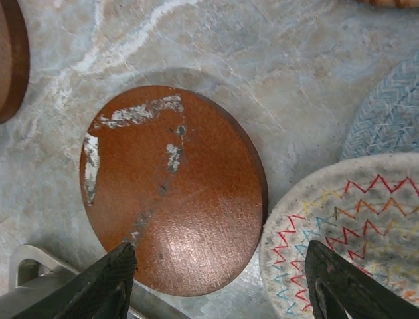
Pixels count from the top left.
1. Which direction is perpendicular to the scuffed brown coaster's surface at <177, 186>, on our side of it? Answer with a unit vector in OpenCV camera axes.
x=-0.40, y=0.18, z=-0.90
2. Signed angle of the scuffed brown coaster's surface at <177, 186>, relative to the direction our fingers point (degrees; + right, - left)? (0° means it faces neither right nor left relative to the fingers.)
-22
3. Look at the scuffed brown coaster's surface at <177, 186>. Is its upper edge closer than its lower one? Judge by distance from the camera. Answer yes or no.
yes
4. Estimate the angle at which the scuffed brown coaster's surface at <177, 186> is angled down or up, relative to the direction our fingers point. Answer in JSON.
{"direction": "up", "degrees": 15}
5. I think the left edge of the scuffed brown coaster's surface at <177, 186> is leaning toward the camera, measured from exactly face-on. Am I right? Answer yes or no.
no
